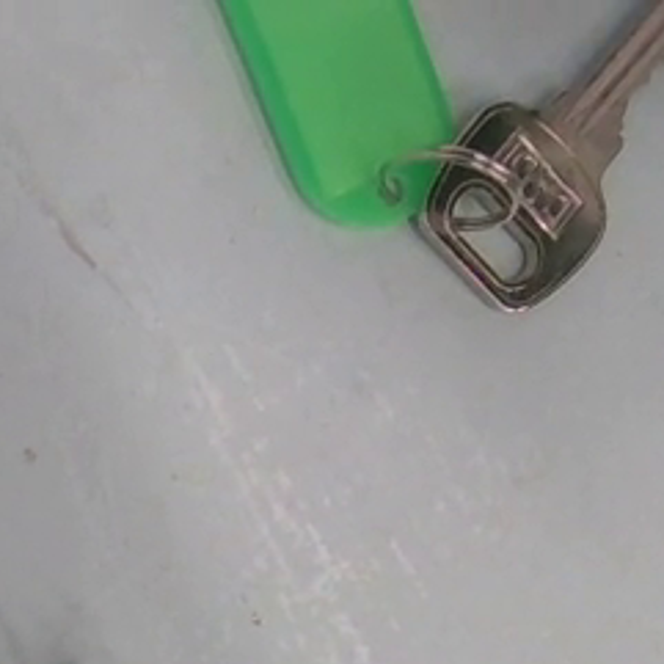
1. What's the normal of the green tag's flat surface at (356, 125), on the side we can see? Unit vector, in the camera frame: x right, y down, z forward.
(0.36, -0.07, -0.93)
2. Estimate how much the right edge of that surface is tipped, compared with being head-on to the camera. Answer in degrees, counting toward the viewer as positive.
-22
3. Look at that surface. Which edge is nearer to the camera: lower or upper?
The lower edge.
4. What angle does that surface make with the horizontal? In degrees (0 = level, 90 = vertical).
1°.
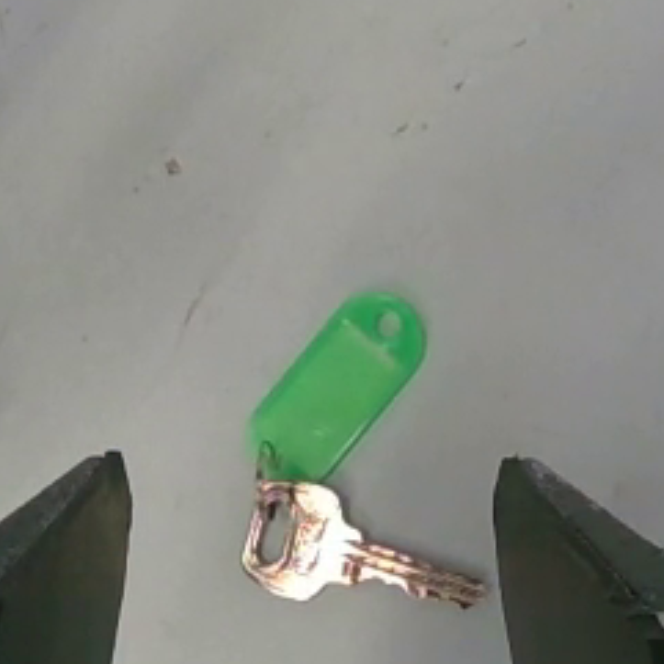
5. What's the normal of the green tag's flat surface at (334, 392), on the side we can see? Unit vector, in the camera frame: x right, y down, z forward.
(-0.27, -0.20, -0.94)
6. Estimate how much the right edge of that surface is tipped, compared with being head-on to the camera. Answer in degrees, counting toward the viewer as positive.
15
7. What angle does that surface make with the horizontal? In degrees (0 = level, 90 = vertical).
1°.
